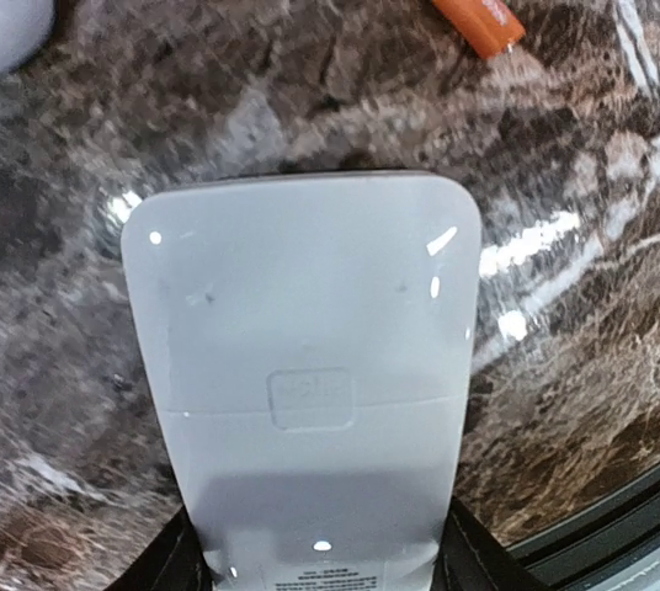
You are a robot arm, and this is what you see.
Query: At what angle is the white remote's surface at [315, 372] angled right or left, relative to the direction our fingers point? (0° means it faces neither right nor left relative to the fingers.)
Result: right by 1°
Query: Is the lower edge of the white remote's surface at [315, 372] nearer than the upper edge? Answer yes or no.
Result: no
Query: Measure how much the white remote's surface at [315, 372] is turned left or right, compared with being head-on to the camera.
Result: right by 1°
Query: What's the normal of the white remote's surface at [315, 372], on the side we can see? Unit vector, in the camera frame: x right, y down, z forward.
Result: [0.05, 0.28, -0.96]
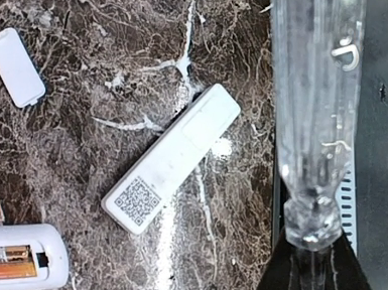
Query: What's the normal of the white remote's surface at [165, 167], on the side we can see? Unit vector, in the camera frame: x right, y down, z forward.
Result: [0.43, -0.17, -0.89]
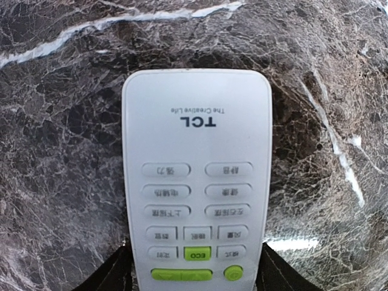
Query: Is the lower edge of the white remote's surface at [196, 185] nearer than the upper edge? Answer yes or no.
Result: no
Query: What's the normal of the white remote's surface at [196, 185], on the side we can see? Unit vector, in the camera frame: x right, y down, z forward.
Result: [0.02, 0.10, -1.00]
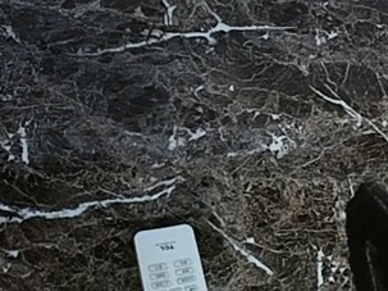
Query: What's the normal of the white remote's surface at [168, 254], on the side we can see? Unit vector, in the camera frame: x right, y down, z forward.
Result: [0.27, -0.37, -0.89]
